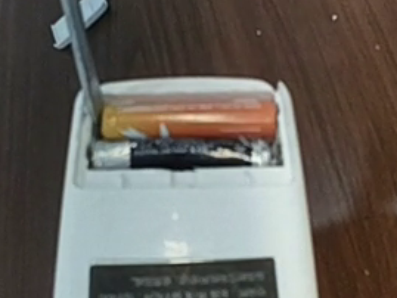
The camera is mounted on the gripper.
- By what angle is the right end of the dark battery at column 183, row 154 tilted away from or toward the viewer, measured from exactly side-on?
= Toward the viewer by 2°.
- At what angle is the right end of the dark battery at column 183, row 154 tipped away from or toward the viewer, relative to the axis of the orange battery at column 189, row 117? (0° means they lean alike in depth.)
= 0°.
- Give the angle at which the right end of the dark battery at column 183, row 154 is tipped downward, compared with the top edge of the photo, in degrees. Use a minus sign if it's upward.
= -1
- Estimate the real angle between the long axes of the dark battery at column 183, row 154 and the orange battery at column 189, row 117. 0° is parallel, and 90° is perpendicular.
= 0°.
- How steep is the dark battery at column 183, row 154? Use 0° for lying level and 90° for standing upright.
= 30°.
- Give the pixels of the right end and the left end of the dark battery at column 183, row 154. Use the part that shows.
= column 276, row 153 and column 90, row 156
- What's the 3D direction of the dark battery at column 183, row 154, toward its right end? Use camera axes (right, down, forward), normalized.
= x=1.00, y=-0.02, z=0.00
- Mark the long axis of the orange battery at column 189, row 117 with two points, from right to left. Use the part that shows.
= column 276, row 116 and column 102, row 118
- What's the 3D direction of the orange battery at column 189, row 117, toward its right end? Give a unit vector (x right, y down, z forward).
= x=1.00, y=-0.01, z=0.01
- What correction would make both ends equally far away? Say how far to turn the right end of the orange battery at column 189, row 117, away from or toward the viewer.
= Turn it away from the viewer by 1°.
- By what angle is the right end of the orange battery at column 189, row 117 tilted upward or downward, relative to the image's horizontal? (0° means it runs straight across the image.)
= Upward by 1°.
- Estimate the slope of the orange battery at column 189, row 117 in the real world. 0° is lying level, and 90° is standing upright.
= 30°.
